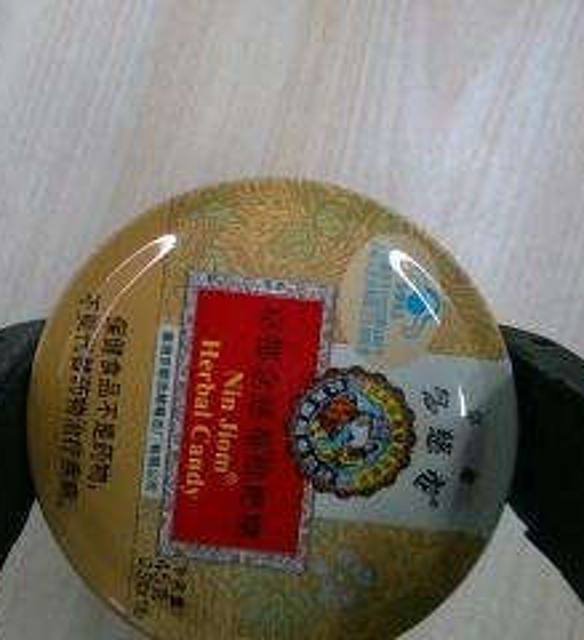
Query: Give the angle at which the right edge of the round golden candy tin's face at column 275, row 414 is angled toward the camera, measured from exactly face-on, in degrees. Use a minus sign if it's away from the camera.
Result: -5
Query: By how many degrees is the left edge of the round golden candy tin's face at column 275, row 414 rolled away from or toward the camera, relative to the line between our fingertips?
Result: 2 deg away
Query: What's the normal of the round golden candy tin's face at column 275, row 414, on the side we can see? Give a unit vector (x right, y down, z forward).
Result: (0.12, -0.02, -0.99)
